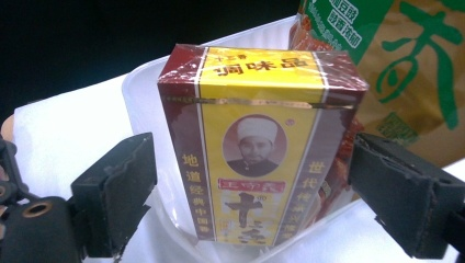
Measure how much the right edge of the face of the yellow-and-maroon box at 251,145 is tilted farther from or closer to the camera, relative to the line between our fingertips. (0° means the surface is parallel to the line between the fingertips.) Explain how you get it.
Normal (right, down, forward): (-0.06, 0.68, -0.73)
Line between the fingertips: (1.00, 0.01, 0.01)
Result: 3° closer
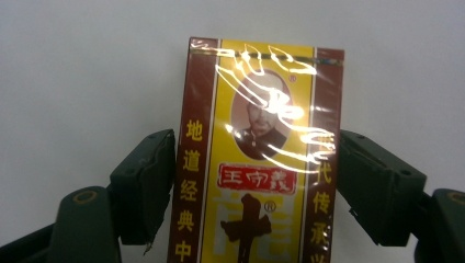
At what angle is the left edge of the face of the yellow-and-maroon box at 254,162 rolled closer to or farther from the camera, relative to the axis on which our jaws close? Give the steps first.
Normal (right, down, forward): (-0.01, -0.02, -1.00)
Line between the fingertips: (1.00, 0.01, 0.01)
Result: 1° farther
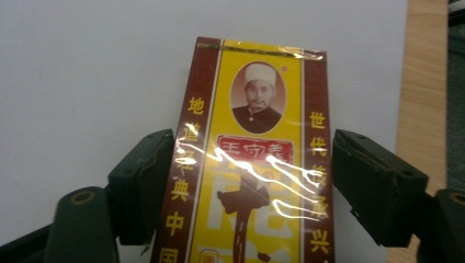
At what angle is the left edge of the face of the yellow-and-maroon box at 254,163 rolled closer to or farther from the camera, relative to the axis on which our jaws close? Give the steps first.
Normal (right, down, forward): (0.04, -0.34, -0.94)
Line between the fingertips: (1.00, 0.01, 0.01)
Result: 2° closer
